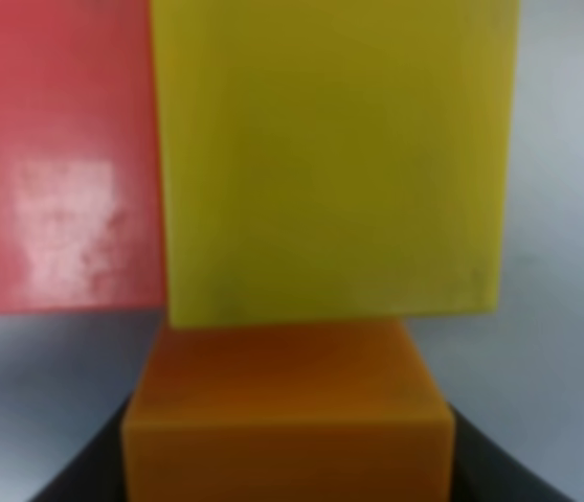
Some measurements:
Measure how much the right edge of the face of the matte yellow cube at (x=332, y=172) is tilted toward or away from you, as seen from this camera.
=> 8 degrees away from me
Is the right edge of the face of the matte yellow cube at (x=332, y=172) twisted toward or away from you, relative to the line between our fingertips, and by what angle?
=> 0 degrees
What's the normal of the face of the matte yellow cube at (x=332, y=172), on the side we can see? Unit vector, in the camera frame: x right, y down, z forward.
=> x=0.08, y=0.18, z=-0.98
